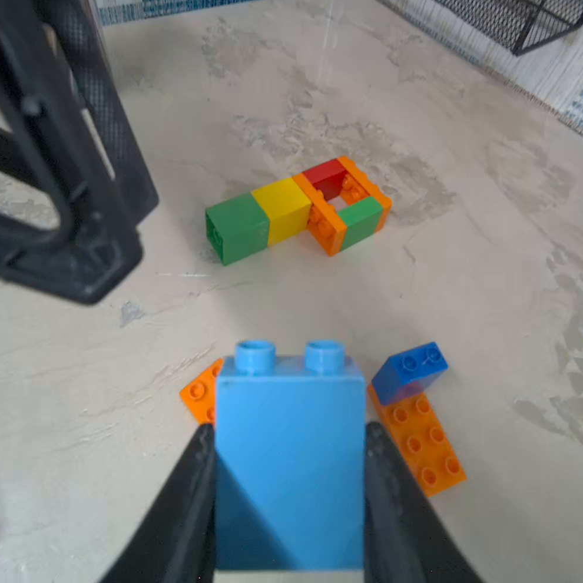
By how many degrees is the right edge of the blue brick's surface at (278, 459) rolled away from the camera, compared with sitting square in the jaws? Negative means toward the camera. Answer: 2
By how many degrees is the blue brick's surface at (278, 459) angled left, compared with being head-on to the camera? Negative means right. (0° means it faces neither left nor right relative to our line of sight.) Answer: -1
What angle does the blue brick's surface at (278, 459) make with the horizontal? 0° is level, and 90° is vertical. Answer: 39°.
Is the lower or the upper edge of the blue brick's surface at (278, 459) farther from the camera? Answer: Lower.
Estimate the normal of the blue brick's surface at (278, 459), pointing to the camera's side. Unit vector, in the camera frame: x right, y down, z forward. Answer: x=0.04, y=0.12, z=-0.99
